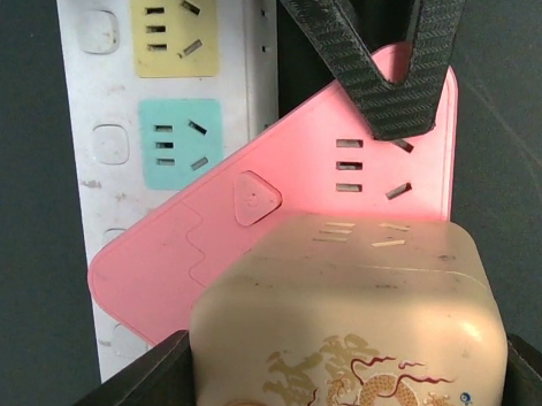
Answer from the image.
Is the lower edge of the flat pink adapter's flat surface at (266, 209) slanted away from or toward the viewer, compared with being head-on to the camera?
Away.
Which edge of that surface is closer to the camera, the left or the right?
Right.
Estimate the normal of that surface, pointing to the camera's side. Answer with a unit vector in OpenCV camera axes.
(-0.32, 0.22, -0.92)
